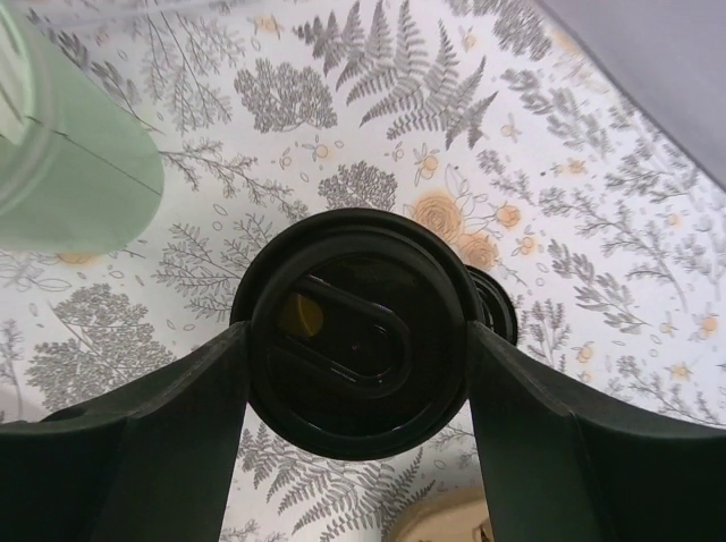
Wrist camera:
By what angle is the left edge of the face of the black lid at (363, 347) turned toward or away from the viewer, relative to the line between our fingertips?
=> 1 degree away.
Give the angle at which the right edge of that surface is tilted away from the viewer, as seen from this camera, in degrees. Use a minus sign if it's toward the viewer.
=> -2
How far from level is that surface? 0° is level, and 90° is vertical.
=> 11 degrees.
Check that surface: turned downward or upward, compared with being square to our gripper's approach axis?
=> Up.
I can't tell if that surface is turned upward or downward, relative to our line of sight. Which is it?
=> Down.
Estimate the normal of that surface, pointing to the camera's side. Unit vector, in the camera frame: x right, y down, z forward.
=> (-0.03, 0.07, -1.00)
